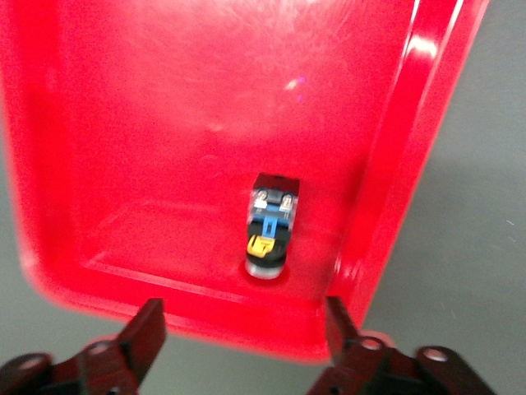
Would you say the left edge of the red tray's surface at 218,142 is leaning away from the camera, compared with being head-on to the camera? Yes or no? Yes.
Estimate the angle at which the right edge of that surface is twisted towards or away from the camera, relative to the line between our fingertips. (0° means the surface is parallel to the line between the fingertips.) Towards by 7°.
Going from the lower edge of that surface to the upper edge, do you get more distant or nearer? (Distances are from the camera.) Nearer.
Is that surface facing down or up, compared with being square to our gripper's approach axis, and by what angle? Down by 17°.
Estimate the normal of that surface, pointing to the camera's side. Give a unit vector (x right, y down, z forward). [-0.12, 0.36, -0.92]
